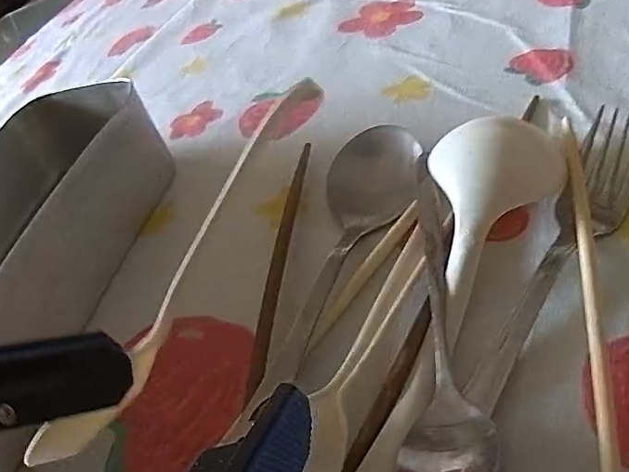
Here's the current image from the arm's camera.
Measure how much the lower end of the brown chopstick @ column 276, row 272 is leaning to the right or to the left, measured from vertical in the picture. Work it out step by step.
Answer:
Ends: lower column 252, row 403; upper column 307, row 143
Result: left by 12°
